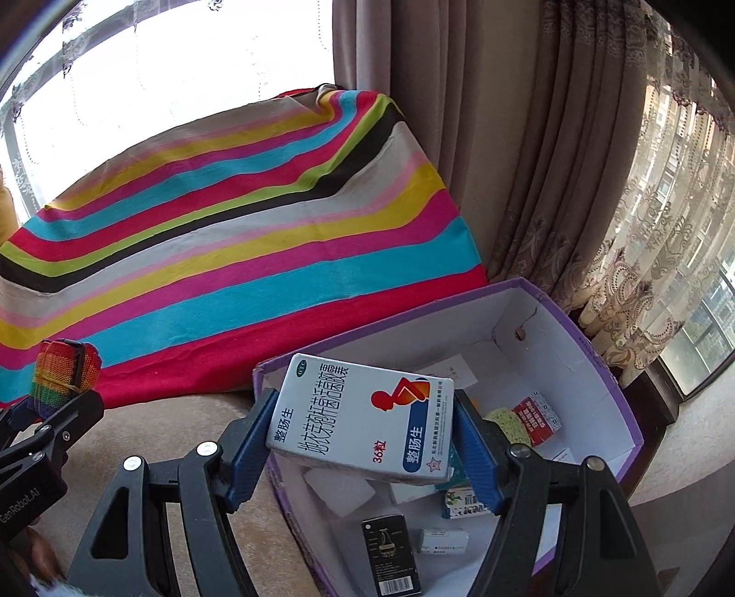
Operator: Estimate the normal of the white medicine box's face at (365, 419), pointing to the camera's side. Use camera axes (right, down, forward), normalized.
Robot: (0.04, -0.65, -0.76)
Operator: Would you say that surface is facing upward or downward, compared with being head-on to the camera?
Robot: Up
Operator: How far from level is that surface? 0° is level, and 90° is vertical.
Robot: 4°
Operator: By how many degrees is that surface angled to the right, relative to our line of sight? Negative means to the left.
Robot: 2
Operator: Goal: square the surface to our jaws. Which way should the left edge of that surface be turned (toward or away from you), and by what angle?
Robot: Turn it away from me by 1°
